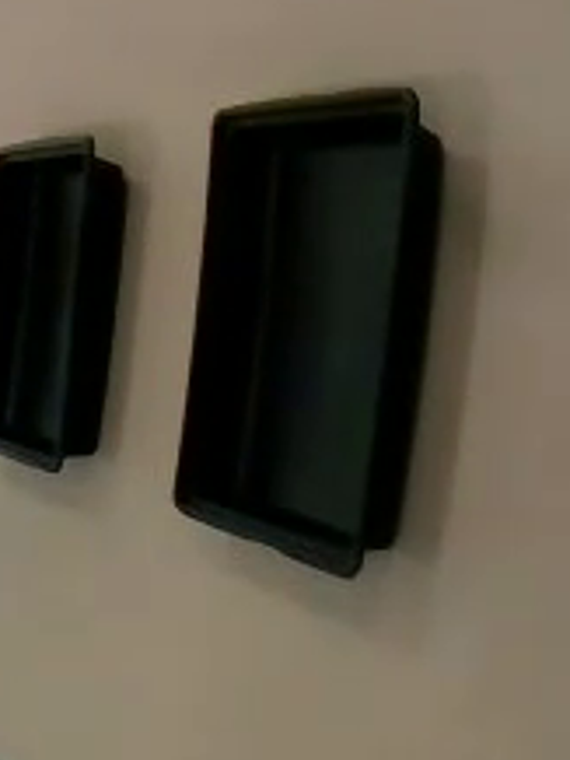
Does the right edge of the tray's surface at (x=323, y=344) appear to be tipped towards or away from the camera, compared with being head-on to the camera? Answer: towards
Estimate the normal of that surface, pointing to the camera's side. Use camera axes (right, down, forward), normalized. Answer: [-0.76, -0.13, -0.64]
